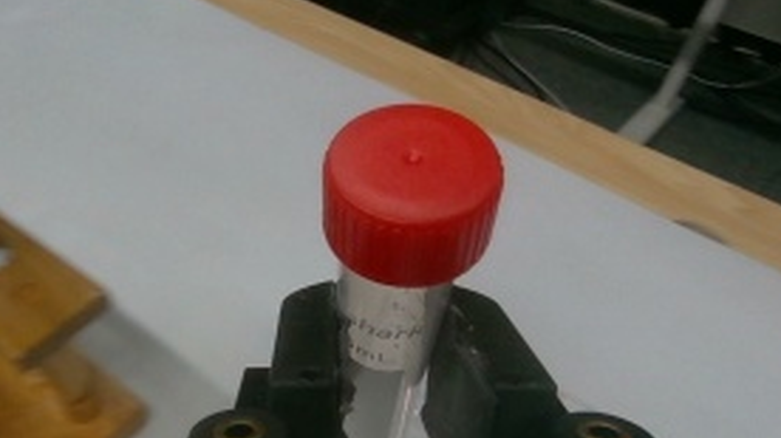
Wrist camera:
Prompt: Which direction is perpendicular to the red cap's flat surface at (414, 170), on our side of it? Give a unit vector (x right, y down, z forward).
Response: [0.06, -0.62, -0.78]

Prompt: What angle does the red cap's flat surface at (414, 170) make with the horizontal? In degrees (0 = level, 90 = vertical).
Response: 10 degrees

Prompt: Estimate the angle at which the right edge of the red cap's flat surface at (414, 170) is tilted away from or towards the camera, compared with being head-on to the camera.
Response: away by 7 degrees

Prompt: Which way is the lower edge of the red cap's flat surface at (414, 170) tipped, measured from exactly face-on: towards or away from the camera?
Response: towards

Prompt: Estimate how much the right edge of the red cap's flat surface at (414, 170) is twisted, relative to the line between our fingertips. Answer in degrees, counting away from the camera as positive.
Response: -2

